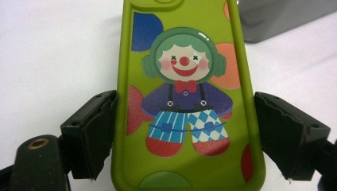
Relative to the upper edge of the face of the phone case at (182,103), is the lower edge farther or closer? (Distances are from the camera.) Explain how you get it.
Normal (right, down, forward): x=0.00, y=-0.29, z=-0.96
Result: Closer

